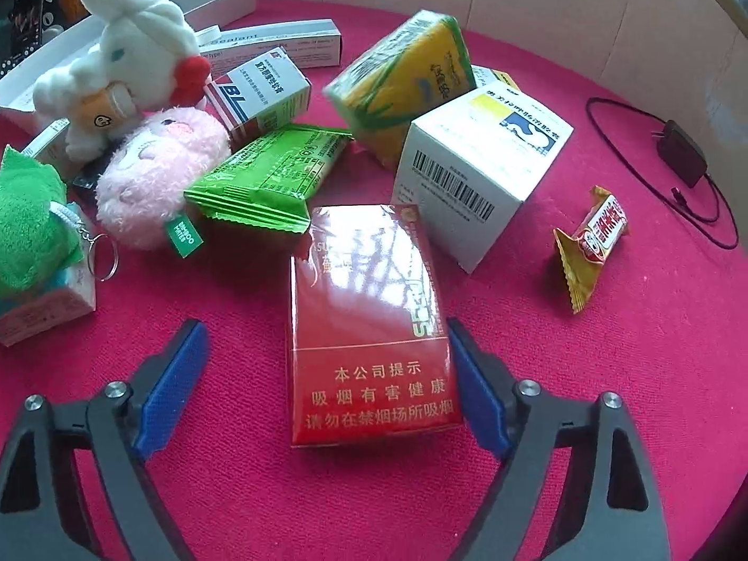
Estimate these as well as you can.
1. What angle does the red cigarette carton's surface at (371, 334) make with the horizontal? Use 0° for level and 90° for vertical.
2 degrees
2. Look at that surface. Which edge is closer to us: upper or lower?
lower
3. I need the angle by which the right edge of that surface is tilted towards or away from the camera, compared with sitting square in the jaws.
towards by 2 degrees
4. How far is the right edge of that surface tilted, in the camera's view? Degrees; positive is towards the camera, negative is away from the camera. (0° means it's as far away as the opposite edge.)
-7
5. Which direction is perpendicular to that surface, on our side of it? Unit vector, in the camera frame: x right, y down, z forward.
[0.12, -0.43, -0.90]
